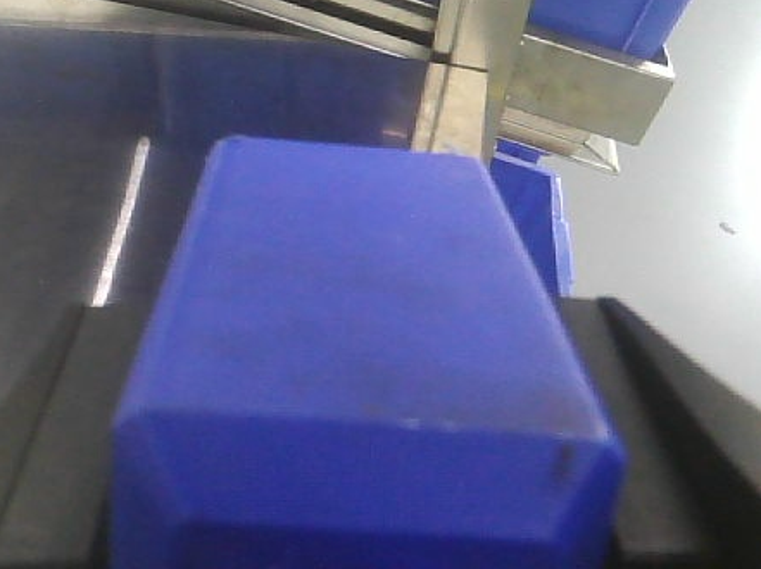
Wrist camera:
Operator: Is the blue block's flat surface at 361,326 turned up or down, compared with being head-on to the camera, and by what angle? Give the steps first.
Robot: Normal (right, down, forward): [0.06, -0.83, -0.55]
Result: 54° up
